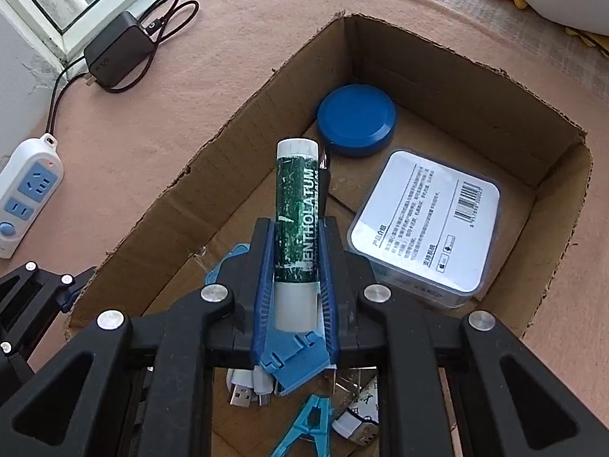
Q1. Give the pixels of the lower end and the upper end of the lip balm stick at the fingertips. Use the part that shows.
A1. column 295, row 332 and column 299, row 138

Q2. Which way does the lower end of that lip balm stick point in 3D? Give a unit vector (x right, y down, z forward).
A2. x=-0.01, y=1.00, z=-0.09

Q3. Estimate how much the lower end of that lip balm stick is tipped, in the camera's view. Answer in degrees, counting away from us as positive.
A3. -4

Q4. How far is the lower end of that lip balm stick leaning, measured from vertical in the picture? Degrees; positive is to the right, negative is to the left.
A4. -1

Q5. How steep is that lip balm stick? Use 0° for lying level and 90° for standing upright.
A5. 9 degrees

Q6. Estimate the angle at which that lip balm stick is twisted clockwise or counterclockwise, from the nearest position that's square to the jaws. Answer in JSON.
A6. {"direction": "CW", "degrees": 1}

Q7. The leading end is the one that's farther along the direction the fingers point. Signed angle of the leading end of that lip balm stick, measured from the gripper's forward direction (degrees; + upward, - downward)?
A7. 55

